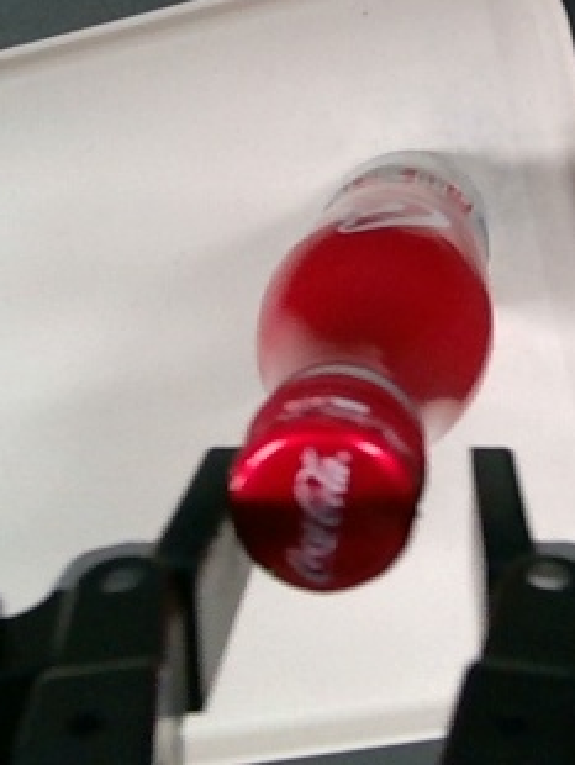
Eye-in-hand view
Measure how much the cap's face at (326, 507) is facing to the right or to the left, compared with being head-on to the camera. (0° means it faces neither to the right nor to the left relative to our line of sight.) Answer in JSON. {"direction": "left", "degrees": 6}
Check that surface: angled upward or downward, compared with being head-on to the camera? down
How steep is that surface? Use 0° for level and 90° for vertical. 5°
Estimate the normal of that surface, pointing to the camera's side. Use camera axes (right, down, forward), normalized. x=-0.13, y=0.36, z=-0.92
